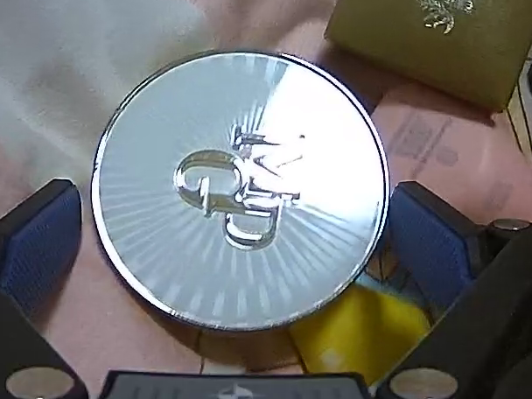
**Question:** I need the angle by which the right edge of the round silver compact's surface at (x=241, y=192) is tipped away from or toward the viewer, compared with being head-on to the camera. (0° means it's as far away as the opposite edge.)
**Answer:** 0 degrees

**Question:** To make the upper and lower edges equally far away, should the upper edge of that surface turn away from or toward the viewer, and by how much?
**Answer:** turn it 14 degrees toward the viewer

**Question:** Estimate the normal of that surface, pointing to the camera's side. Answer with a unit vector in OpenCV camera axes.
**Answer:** [0.03, -0.23, -0.97]

